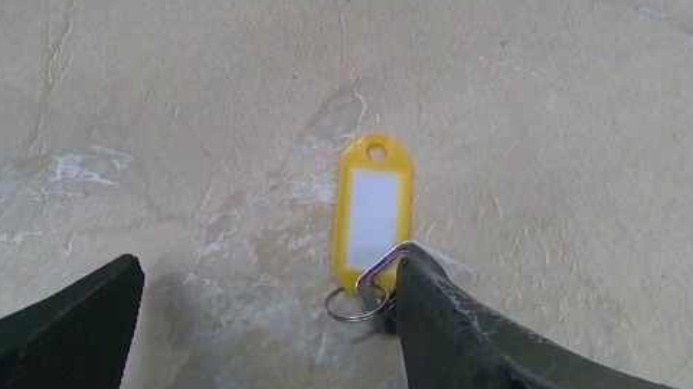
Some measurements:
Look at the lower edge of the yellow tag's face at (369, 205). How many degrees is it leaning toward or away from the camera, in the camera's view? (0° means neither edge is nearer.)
16 degrees toward
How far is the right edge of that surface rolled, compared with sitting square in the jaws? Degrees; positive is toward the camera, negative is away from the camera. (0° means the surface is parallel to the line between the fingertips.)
1
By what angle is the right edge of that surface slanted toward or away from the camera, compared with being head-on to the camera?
7 degrees away
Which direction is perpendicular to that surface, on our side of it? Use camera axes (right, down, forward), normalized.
[0.07, -0.29, -0.95]
